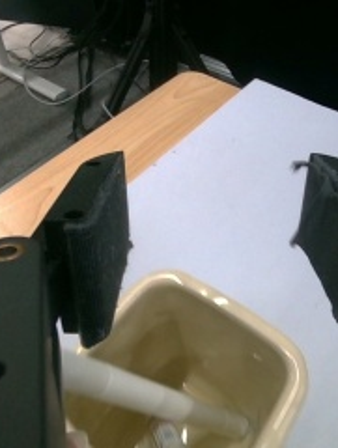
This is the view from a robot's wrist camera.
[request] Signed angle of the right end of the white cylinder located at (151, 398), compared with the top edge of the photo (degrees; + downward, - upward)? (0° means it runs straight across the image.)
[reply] 17
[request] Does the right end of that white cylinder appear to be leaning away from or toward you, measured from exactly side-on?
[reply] Away from me.
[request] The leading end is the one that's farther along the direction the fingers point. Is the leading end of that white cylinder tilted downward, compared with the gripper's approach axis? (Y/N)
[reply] Y
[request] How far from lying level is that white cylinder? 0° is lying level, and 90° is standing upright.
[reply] 52°.
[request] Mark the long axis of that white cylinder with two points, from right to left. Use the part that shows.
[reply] (248, 428) and (55, 368)
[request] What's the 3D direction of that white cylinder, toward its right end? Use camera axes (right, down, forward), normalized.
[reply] (0.62, 0.48, 0.62)
